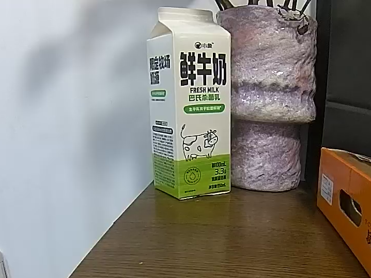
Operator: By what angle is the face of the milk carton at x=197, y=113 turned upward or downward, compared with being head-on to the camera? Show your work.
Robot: Normal (right, down, forward): (0.45, 0.11, -0.89)
Result: 3° downward
